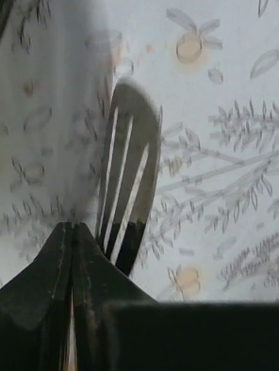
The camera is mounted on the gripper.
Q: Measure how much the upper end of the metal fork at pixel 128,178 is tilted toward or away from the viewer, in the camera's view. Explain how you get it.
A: Ends: upper 138,81; lower 118,274
Axis, lower to upper (right, down, forward): (0.10, -0.89, -0.44)
Result: toward by 27 degrees
